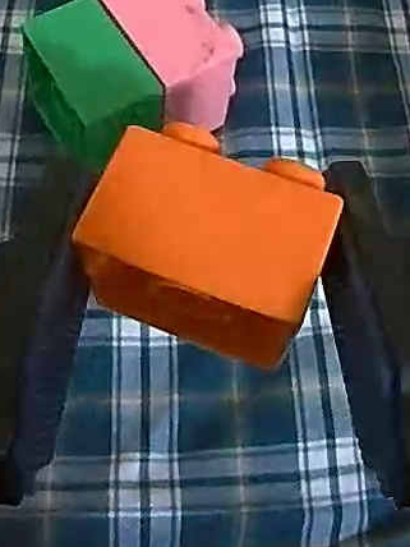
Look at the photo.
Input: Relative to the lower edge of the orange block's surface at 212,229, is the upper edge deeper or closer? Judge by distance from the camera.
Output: Deeper.
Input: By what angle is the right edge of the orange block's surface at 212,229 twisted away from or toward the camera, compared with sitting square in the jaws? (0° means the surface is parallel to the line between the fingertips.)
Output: Away by 4 deg.
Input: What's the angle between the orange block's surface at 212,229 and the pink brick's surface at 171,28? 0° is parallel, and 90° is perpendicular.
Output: 4 deg.
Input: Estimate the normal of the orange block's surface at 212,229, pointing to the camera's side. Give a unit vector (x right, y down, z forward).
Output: (0.09, -0.28, -0.96)
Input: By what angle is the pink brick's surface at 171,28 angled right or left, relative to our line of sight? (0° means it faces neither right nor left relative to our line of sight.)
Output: Right by 5 deg.
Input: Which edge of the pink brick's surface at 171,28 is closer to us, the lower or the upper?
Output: Lower.
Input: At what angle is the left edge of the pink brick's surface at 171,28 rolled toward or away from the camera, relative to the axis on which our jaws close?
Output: Toward by 5 deg.
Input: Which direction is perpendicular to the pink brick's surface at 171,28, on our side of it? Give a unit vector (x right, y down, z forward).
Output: (0.10, -0.34, -0.93)
